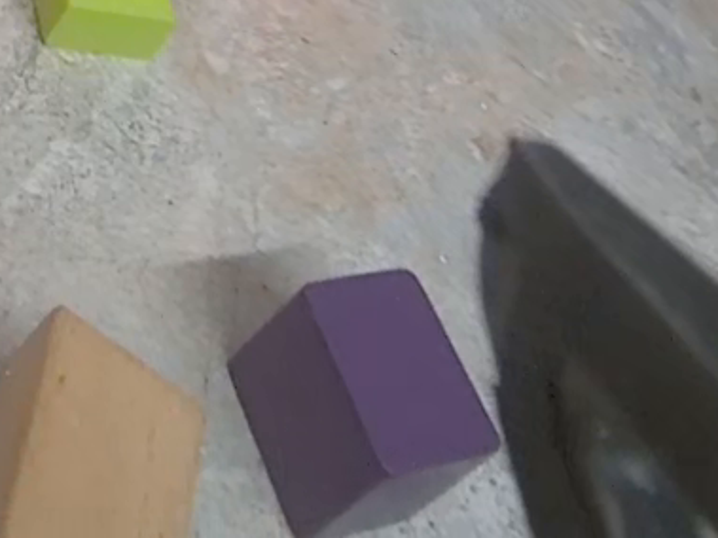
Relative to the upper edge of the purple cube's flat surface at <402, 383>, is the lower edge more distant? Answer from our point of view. no
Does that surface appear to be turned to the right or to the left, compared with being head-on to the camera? right
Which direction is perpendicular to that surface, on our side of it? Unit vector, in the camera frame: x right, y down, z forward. (0.61, -0.46, -0.65)
